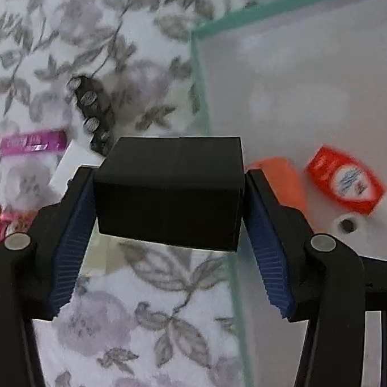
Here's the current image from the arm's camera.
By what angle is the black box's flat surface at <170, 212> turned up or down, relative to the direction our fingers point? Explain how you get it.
Normal (right, down, forward): (-0.15, 0.51, -0.85)
Fingers: (-0.07, -0.54, 0.84)
Result: up by 1°
